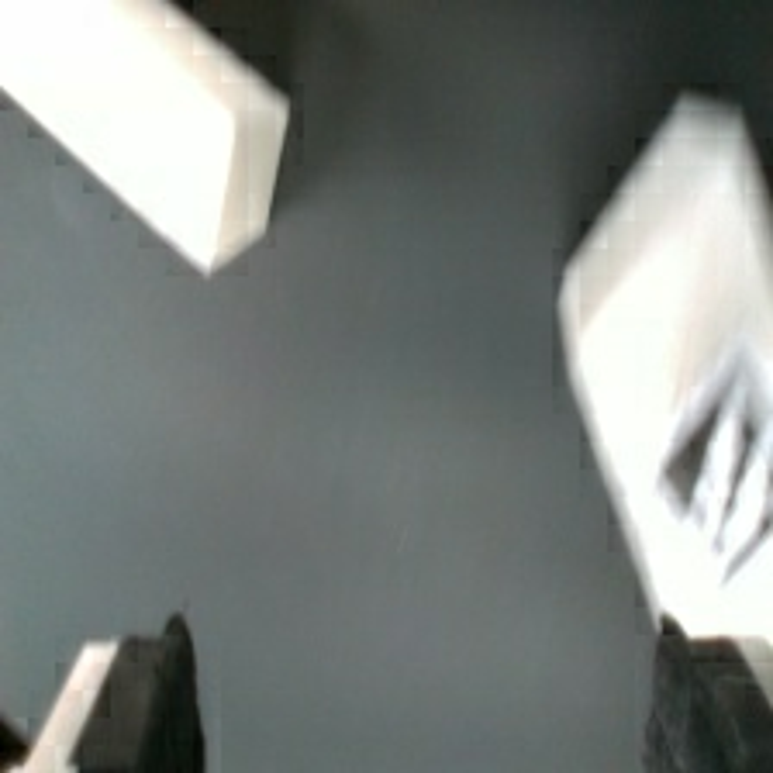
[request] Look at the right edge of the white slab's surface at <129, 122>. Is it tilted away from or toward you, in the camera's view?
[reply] toward me
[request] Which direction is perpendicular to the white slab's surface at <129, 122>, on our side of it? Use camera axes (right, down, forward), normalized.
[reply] [-0.22, 0.31, -0.92]
